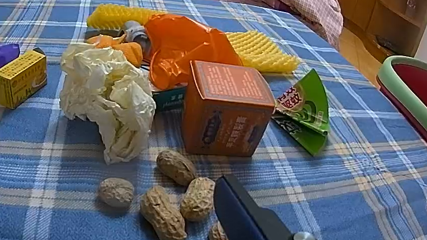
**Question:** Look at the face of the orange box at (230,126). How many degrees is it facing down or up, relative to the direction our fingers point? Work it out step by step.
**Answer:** Normal (right, down, forward): (0.18, 0.61, -0.77)
Fingers: (-0.34, -0.35, 0.87)
Result: down by 17°

